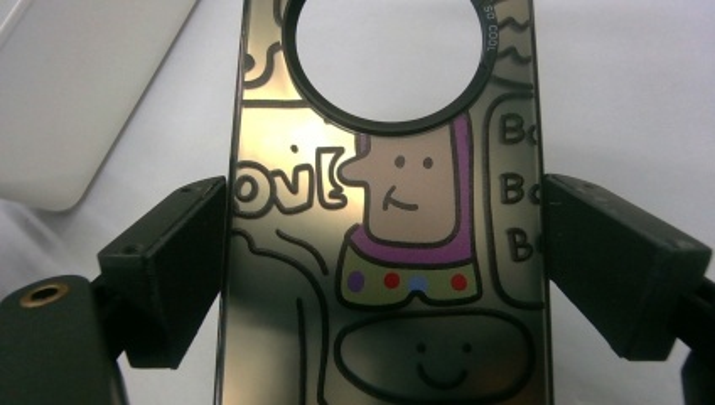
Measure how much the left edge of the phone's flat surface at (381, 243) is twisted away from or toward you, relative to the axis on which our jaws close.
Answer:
away by 1°
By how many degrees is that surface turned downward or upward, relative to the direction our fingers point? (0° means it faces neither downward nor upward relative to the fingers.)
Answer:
up by 27°
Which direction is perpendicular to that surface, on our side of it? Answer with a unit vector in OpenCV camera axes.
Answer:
[-0.01, -0.15, -0.99]
